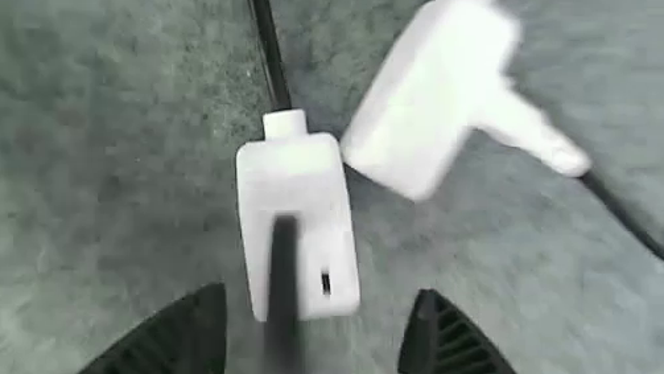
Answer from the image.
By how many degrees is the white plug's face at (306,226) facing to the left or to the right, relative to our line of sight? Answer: right by 2 degrees
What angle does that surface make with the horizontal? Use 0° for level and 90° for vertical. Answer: 4 degrees
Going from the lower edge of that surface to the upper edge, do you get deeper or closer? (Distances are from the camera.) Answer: closer
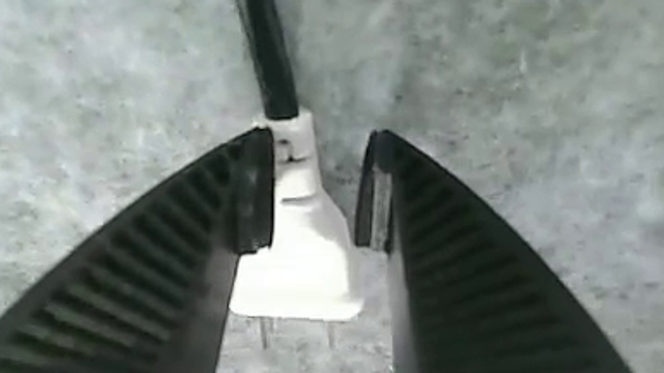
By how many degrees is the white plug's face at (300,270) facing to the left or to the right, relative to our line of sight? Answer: right by 1 degree
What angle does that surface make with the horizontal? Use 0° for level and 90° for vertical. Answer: 5 degrees
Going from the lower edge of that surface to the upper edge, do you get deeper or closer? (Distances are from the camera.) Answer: closer
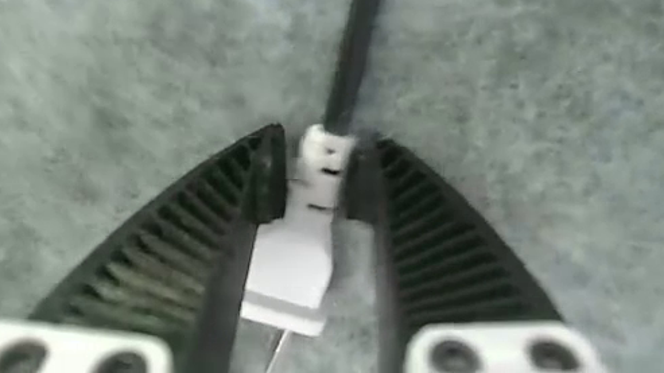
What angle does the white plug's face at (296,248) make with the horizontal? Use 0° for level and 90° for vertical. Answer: 3 degrees
